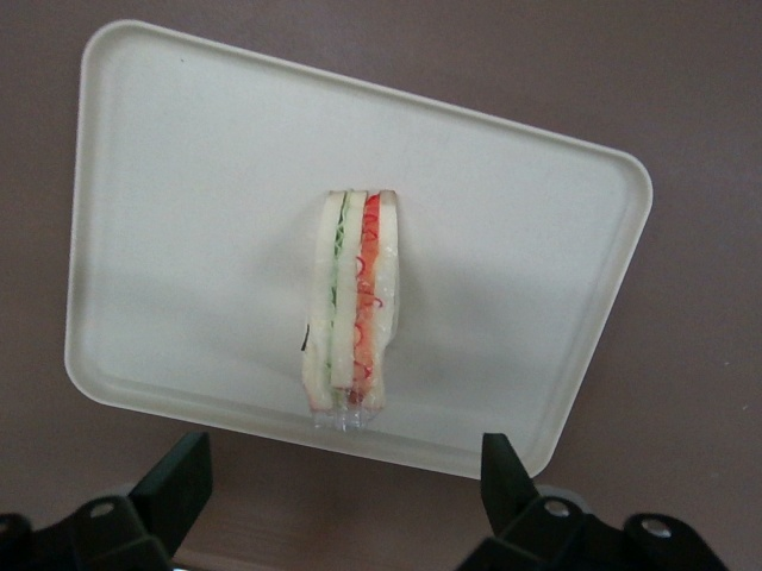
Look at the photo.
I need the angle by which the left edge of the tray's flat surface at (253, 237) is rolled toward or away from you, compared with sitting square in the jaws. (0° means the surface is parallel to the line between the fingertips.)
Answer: 0°
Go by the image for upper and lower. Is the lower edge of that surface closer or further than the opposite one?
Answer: further
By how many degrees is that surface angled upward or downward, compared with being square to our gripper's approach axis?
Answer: downward by 7°
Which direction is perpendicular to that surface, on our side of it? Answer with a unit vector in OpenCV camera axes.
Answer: x=0.00, y=0.26, z=-0.96
